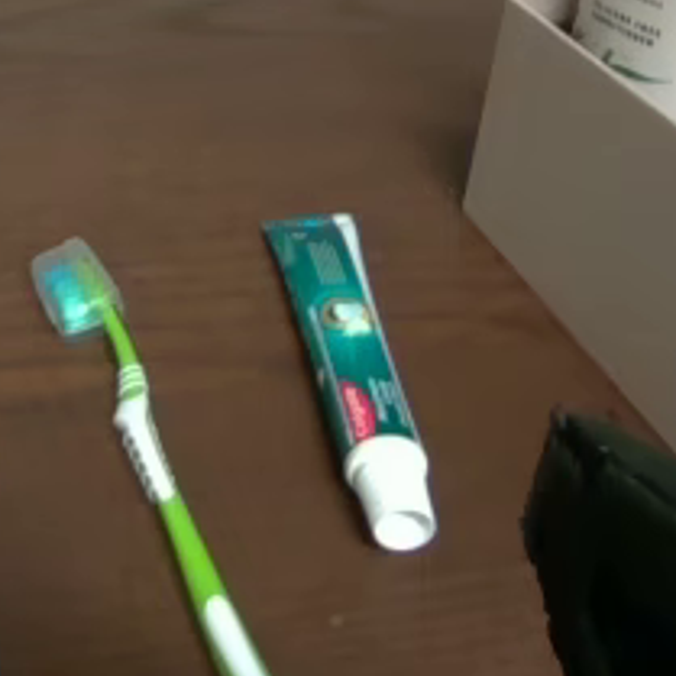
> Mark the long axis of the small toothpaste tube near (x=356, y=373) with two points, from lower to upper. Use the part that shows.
(x=411, y=549) and (x=305, y=213)
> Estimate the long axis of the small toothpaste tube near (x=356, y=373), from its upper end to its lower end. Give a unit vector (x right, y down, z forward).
x=0.19, y=0.69, z=-0.70
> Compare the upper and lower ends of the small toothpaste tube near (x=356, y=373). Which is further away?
upper
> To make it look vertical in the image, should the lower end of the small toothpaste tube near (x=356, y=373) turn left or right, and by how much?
turn it 17° left
